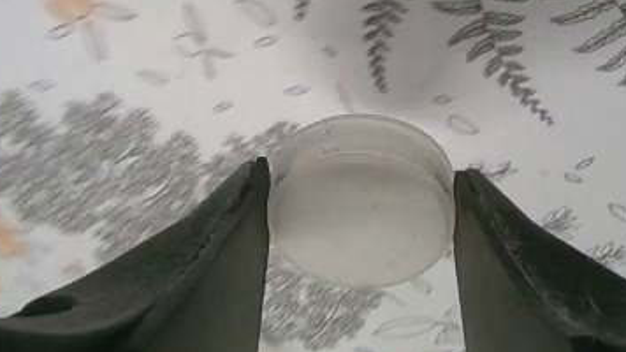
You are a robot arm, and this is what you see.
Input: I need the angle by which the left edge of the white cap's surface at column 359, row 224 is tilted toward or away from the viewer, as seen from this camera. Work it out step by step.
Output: Normal (right, down, forward): (-0.09, 0.59, -0.80)
Result: Away by 2 degrees
